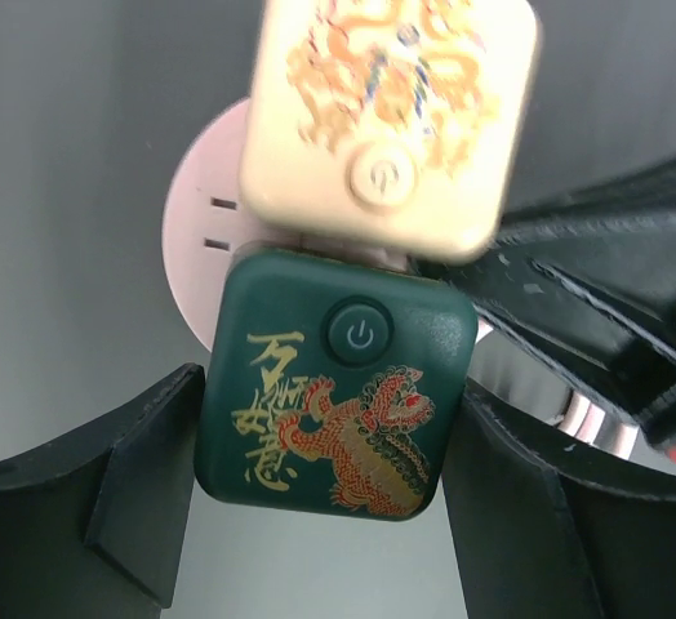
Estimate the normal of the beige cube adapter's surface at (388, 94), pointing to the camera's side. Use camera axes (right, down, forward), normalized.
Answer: [0.13, 0.20, -0.97]
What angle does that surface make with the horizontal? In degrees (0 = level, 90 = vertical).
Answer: 5°
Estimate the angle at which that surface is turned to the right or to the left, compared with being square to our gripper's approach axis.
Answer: 7° right
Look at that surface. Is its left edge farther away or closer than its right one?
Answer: Closer
